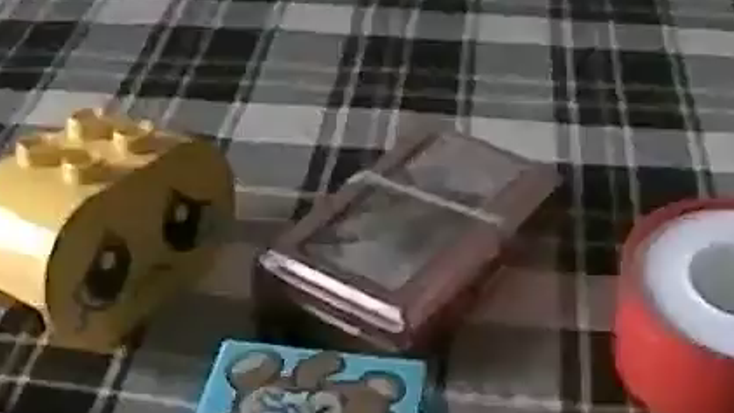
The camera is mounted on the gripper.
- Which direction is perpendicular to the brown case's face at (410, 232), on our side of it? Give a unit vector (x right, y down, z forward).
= [0.02, -0.80, -0.60]
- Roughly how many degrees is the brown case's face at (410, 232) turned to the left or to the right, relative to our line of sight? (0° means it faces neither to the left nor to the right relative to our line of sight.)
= Right by 4 deg
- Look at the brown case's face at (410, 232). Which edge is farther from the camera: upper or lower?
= Upper
